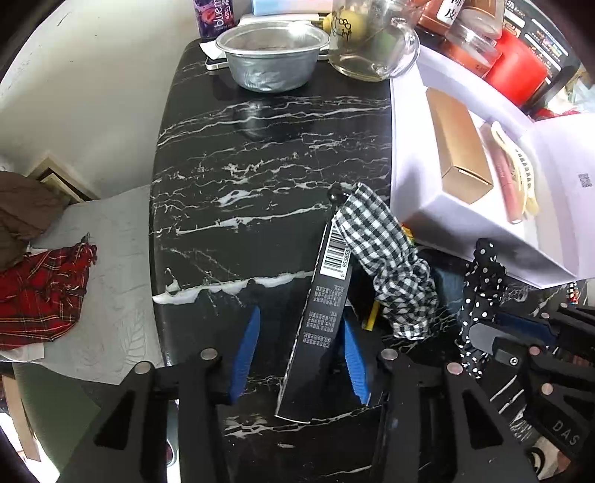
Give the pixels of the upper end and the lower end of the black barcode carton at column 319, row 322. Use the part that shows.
column 341, row 220 and column 292, row 421
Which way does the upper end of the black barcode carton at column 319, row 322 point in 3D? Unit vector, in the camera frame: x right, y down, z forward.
[0.23, -0.94, 0.26]
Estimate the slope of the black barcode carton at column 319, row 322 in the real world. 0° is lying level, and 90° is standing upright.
2°
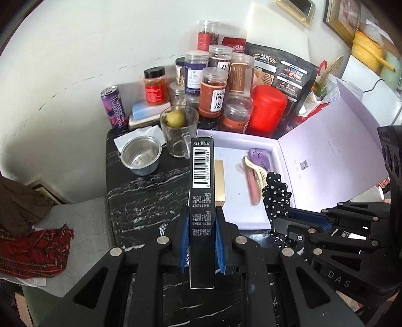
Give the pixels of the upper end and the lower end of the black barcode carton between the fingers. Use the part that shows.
column 202, row 137 and column 202, row 288
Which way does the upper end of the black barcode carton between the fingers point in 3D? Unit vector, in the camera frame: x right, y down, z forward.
[0.00, -0.97, 0.25]
